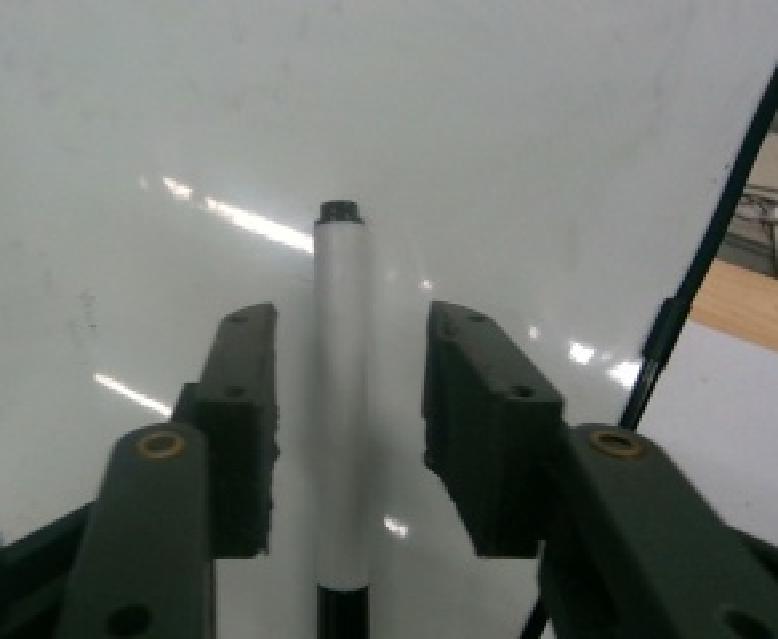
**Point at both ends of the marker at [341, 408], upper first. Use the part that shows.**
[339, 201] and [344, 638]

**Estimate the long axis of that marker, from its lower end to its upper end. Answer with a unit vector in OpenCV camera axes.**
[-0.02, -1.00, 0.08]

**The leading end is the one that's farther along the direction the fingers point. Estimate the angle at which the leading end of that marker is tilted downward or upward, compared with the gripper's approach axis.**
67 degrees up

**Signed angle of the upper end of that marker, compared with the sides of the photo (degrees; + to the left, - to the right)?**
1

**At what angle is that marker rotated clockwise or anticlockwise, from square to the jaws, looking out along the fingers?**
1 degree anticlockwise

